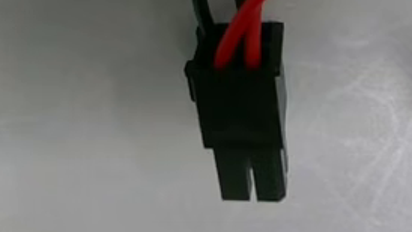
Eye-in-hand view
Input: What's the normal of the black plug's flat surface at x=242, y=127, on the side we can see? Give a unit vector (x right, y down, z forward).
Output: [-0.13, 0.69, -0.72]
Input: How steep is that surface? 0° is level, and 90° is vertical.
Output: 9 degrees
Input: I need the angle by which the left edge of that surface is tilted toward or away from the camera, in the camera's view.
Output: Away by 6 degrees
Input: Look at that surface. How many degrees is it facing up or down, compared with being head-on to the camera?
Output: Down by 45 degrees
